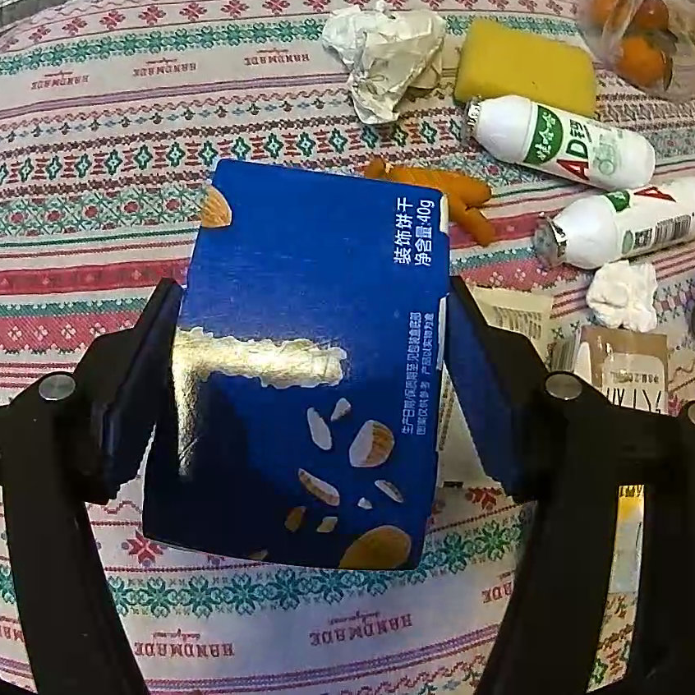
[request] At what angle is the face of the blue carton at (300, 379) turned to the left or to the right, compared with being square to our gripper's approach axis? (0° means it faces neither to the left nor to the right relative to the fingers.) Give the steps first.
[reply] Normal (right, down, forward): x=0.12, y=-0.12, z=-0.99
Fingers: x=-0.07, y=-0.59, z=0.81
Result: 3 degrees right
